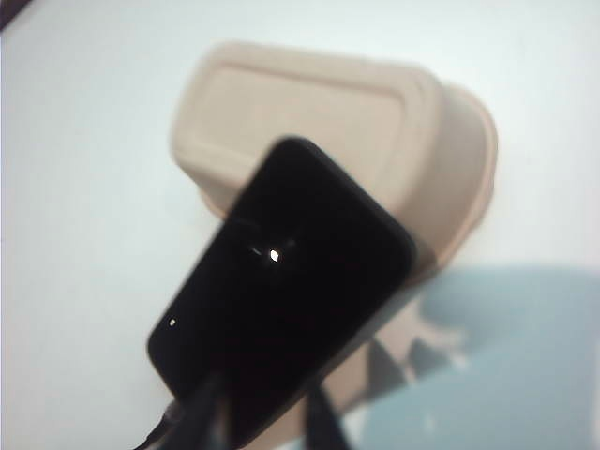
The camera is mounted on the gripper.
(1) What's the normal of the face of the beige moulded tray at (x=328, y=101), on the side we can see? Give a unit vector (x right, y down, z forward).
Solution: [-0.46, -0.20, -0.87]
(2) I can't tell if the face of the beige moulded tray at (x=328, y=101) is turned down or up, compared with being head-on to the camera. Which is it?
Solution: up
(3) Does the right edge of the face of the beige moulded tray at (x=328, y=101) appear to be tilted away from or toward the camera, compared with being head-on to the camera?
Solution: toward
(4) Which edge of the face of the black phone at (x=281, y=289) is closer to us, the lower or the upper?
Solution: upper
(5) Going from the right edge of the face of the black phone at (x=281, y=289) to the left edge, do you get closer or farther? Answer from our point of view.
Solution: farther
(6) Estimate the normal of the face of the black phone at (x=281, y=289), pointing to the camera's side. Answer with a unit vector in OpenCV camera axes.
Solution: [-0.48, 0.18, -0.86]
